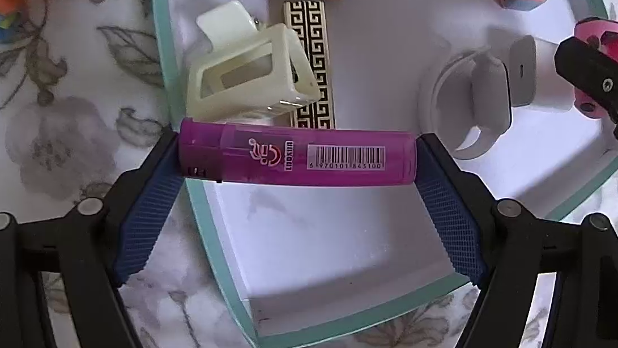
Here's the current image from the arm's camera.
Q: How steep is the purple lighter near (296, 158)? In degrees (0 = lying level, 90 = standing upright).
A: 3°
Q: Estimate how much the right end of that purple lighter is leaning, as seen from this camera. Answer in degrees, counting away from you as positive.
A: 4
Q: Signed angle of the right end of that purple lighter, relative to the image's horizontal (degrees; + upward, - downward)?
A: -2
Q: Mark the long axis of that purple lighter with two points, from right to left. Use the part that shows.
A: (416, 158) and (176, 148)
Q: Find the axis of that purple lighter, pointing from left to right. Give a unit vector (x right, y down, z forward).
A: x=1.00, y=0.03, z=0.09
